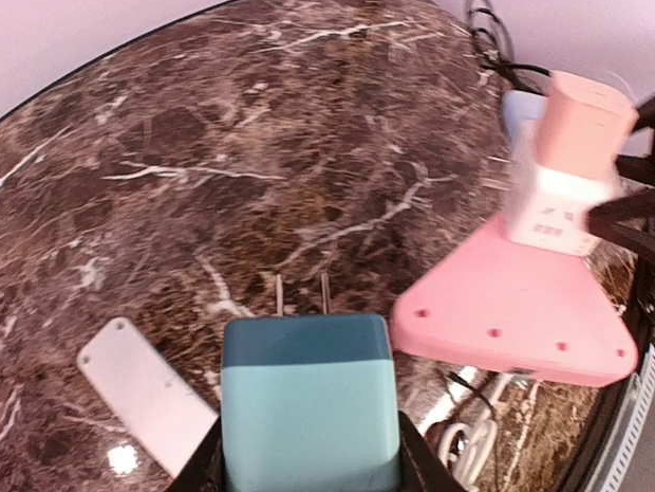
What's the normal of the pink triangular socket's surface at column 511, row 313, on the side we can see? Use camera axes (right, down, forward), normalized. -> (-0.04, -0.53, -0.85)
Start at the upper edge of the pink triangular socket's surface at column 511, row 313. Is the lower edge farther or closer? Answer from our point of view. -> Closer.
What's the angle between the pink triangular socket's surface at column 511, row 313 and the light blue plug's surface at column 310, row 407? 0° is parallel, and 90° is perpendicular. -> 7°.
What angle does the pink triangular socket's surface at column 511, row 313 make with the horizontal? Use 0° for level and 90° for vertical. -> 18°.
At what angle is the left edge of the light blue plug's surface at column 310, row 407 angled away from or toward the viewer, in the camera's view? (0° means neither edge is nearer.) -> 1° toward.
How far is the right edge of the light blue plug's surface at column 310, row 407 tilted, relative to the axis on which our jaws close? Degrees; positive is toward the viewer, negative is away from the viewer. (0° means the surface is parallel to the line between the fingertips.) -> -2
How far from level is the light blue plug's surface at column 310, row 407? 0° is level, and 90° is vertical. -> 11°.
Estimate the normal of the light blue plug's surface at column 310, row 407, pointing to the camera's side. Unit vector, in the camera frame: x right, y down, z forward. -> (0.06, -0.48, -0.88)
